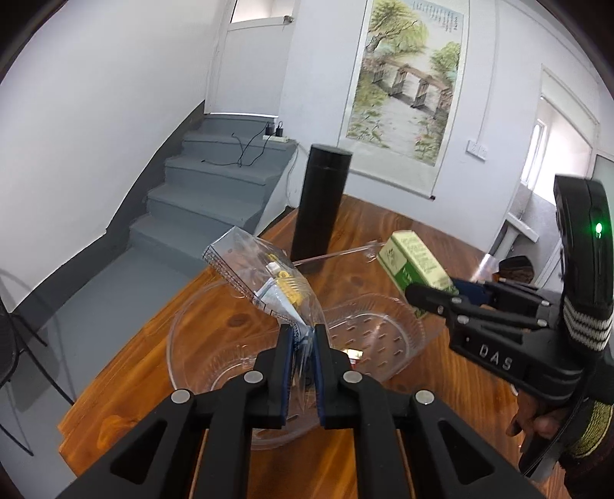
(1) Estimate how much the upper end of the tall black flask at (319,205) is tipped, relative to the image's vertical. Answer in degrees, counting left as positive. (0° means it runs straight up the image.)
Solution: -14
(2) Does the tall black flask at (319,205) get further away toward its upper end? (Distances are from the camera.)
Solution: nope
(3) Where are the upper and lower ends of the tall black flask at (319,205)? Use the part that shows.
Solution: (334,146) and (305,264)
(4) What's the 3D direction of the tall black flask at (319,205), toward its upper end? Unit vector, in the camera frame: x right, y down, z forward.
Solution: [0.20, -0.83, -0.52]
